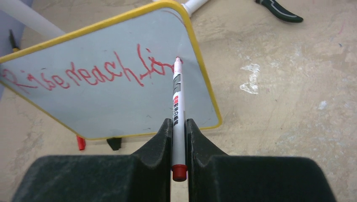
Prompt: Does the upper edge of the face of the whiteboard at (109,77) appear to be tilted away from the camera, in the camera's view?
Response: No.

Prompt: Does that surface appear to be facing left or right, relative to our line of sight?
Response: Left.

